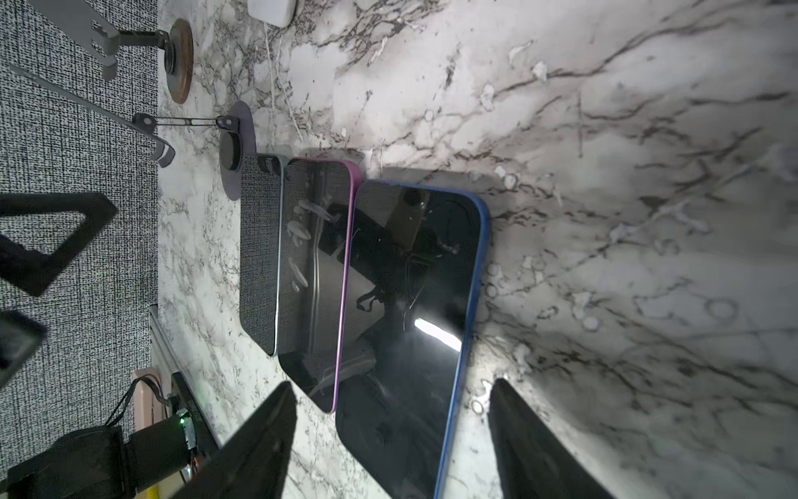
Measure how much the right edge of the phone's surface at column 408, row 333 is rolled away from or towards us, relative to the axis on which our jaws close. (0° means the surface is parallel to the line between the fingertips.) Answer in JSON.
{"direction": "towards", "degrees": 41}
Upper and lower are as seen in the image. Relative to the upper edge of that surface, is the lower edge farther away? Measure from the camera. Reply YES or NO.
YES
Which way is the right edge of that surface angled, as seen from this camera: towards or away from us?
towards
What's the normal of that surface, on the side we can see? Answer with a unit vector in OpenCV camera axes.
[-0.62, 0.09, -0.78]
